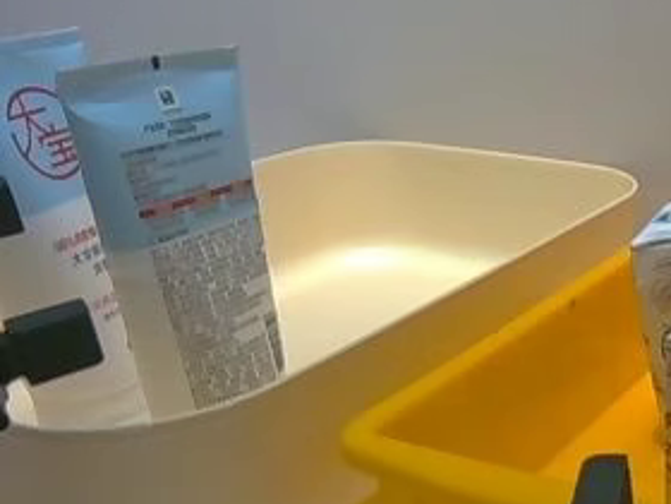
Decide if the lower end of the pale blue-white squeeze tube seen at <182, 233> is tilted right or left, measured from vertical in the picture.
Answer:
right
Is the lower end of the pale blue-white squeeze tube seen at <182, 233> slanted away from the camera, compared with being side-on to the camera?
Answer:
yes
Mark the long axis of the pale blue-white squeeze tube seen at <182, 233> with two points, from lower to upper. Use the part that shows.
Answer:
<223, 405> and <139, 52>
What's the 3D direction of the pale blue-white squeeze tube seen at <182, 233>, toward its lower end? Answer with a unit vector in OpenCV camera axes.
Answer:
[0.13, 0.92, 0.36]
